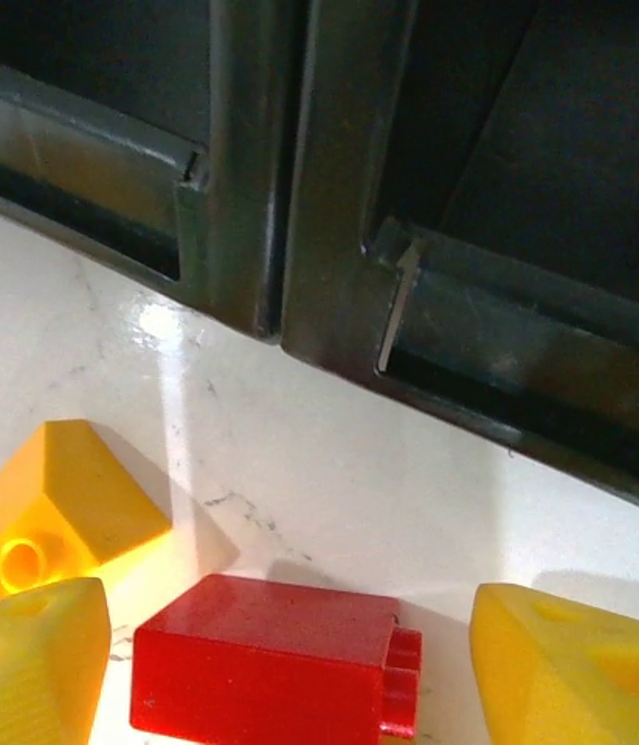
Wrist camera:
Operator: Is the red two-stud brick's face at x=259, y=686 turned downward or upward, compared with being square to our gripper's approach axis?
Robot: Upward.
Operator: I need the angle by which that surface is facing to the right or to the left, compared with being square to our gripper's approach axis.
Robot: 16 deg to the left.
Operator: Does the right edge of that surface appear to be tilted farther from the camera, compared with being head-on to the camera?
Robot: No.
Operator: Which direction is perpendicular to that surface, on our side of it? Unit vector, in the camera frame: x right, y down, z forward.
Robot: (-0.21, -0.08, -0.97)
